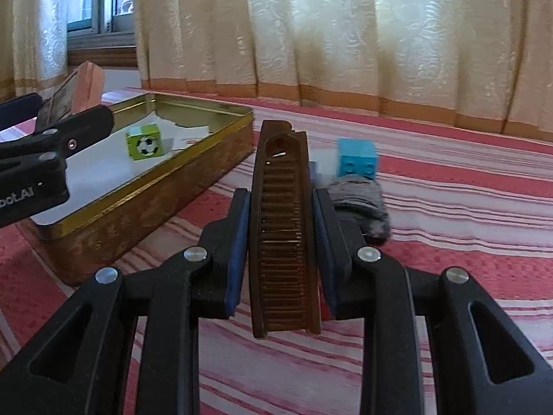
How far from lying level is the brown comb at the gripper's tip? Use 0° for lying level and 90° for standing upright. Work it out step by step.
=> Ends: upper 283,120; lower 283,338
Axis, lower to upper (right, down, forward): x=0.01, y=-0.88, z=0.47
Up: x=0.03, y=-0.82, z=-0.58
Result: 26°.
